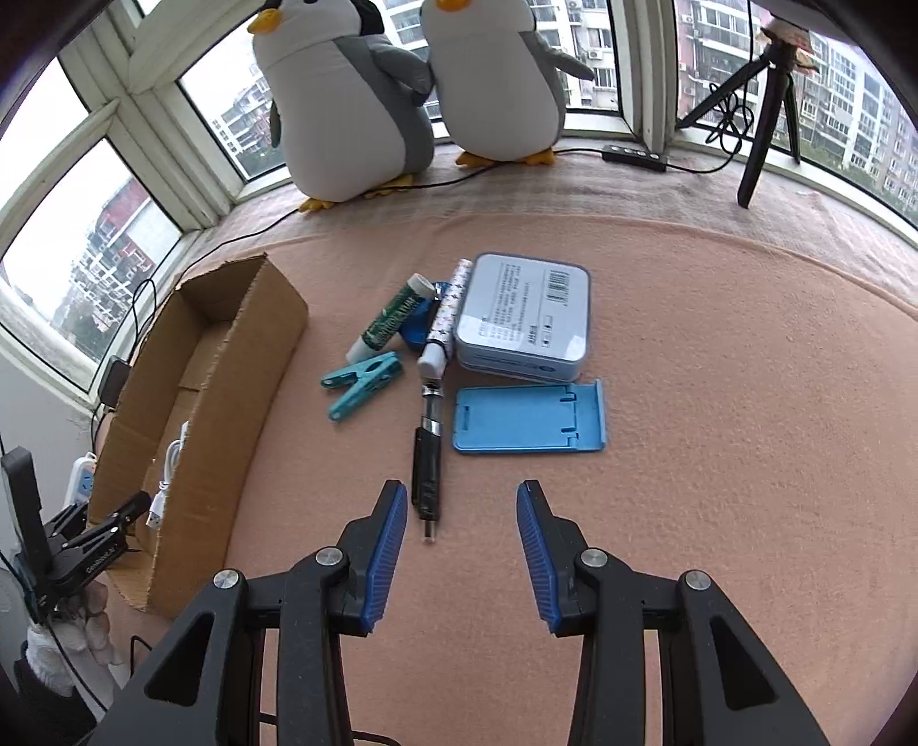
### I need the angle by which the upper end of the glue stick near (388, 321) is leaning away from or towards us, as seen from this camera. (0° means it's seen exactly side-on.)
Towards us by 19°

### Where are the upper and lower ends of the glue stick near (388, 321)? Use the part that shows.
(426, 279) and (351, 365)

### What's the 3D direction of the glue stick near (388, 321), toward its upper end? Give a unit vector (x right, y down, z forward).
[0.69, -0.67, -0.29]

